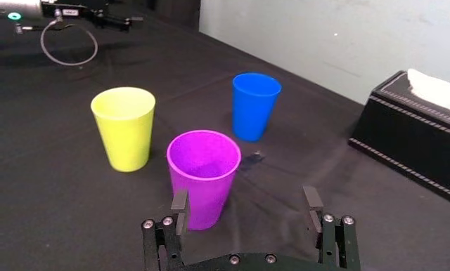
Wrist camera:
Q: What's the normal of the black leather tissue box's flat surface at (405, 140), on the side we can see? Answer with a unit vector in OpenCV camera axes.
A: [-0.72, 0.38, -0.59]
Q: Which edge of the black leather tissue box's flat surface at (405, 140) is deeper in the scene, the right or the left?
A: left
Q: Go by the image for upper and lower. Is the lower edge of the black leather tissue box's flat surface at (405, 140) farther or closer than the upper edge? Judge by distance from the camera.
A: farther
